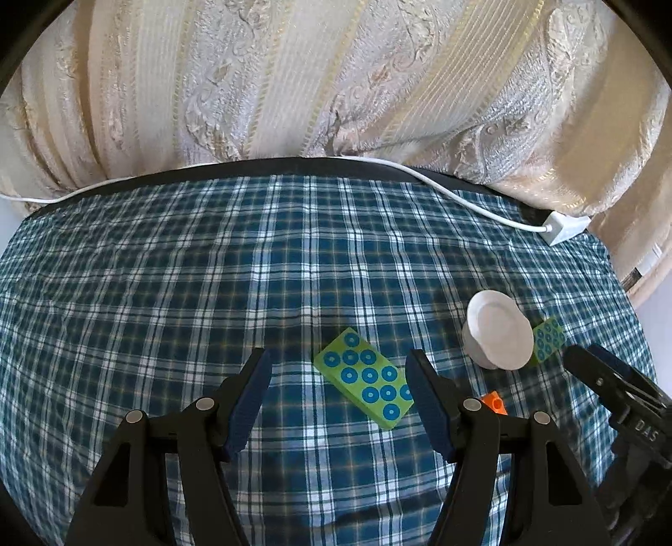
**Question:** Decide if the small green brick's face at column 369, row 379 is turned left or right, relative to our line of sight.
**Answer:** right

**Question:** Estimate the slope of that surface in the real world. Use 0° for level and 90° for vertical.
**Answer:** 1 degree

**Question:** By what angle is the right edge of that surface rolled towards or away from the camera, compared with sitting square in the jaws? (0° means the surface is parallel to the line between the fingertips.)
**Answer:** away by 5 degrees

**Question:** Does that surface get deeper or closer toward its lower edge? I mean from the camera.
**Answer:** closer

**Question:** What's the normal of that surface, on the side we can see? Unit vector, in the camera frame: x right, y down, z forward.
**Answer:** (0.09, -0.62, -0.78)

